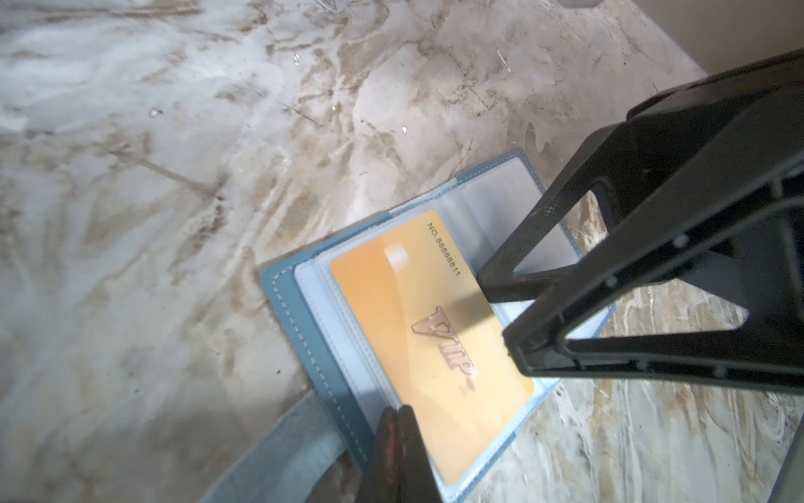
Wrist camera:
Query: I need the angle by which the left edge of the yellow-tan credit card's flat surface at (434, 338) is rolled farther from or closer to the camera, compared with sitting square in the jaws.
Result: 19 deg closer
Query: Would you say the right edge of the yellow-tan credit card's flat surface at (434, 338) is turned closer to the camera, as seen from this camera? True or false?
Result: False
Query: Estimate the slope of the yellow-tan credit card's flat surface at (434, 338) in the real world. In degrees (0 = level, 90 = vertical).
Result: 2 deg
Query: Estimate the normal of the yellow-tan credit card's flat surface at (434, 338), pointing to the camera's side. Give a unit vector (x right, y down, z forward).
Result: [0.36, -0.31, -0.88]
